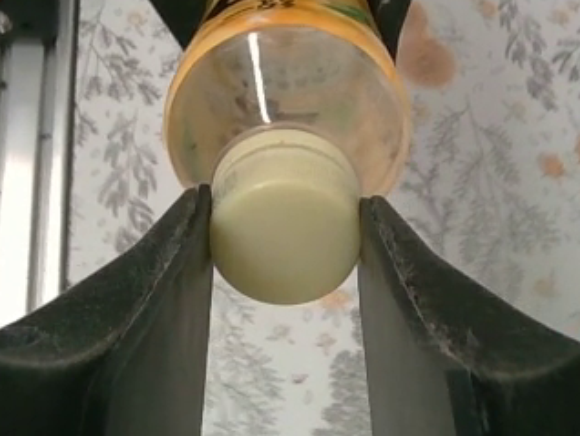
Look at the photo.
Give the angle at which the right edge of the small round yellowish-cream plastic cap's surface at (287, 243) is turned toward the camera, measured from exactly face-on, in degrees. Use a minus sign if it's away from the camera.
-3

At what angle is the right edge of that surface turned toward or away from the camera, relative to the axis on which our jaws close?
3 degrees away from the camera

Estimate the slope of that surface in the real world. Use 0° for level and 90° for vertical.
47 degrees

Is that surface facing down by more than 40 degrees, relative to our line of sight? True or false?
False

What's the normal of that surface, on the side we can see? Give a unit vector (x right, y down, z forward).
(0.04, 0.49, -0.87)

